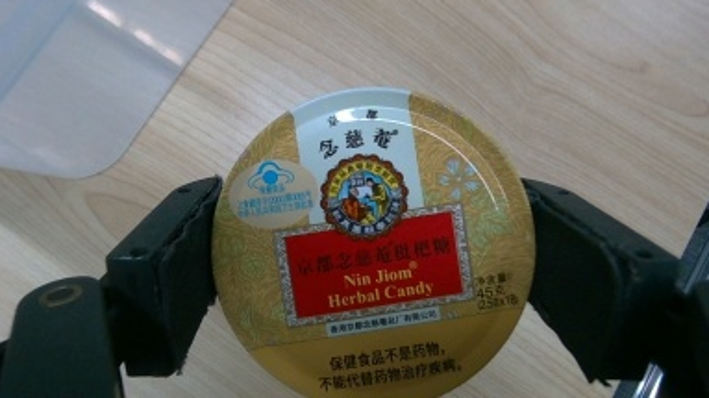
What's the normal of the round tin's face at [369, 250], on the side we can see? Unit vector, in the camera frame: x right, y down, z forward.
[0.06, 0.07, -1.00]
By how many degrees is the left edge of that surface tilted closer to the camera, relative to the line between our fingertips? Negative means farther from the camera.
0
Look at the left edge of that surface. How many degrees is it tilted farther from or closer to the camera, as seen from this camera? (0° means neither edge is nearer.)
5 degrees closer
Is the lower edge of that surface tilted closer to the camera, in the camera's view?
no
